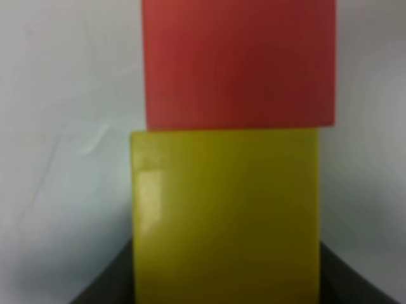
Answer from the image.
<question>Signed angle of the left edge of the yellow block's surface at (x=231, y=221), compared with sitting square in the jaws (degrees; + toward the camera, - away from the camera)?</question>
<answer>-3</answer>
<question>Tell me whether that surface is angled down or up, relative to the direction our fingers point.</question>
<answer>up</answer>
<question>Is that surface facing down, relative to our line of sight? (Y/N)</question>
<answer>Y</answer>
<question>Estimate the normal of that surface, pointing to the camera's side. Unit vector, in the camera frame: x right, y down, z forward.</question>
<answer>[-0.02, 0.11, -0.99]</answer>
